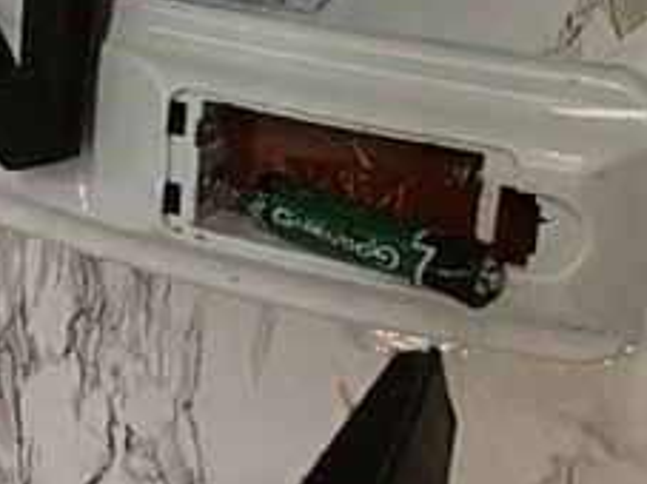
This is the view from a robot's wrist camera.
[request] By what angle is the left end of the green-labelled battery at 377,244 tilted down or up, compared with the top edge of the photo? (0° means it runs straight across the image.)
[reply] 19 deg up
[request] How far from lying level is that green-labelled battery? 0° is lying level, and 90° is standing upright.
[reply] 5 deg
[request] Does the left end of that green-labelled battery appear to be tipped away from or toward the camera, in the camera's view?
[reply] away
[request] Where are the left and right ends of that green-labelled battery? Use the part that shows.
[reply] 252,198 and 505,285
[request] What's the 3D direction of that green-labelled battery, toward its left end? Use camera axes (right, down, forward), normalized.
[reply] x=-0.81, y=-0.29, z=0.51
